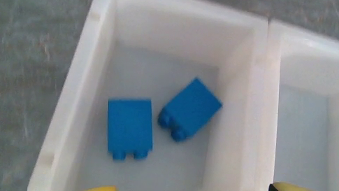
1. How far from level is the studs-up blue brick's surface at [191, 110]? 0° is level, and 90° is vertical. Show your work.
Normal (right, down, forward): (0.19, -0.27, -0.94)
Up: (0.17, -0.30, -0.94)
Result: 2 degrees
